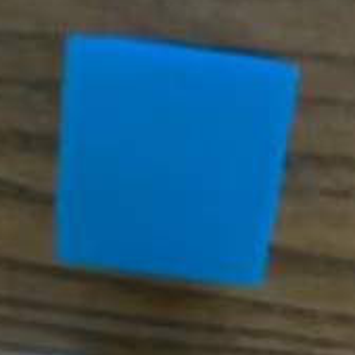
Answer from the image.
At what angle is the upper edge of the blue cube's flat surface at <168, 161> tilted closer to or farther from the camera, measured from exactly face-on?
closer to the camera by 5 degrees
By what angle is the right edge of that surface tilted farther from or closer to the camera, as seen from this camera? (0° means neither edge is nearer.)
closer to the camera by 3 degrees
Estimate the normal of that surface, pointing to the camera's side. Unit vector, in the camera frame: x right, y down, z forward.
[-0.04, 0.11, -0.99]
